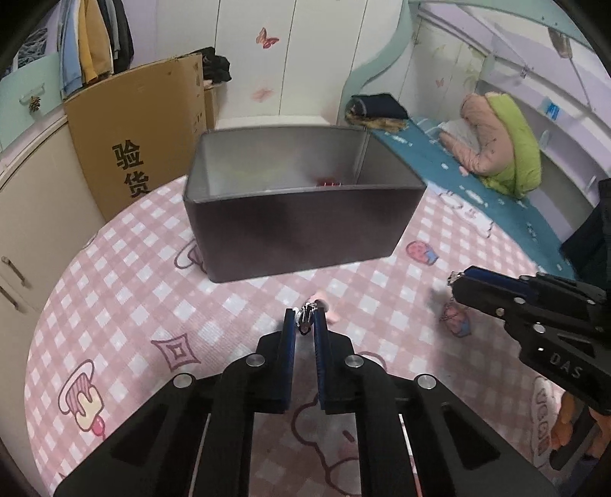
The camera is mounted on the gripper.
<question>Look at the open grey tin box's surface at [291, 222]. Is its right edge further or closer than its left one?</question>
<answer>further</answer>
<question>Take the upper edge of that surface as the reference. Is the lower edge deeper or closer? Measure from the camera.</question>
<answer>deeper</answer>
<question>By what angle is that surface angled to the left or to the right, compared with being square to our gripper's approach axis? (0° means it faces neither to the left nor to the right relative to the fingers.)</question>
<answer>right by 18 degrees</answer>
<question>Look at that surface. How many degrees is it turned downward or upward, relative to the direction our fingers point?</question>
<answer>down by 37 degrees</answer>
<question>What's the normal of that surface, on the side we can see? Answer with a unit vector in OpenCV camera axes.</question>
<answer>x=0.25, y=0.75, z=-0.61</answer>
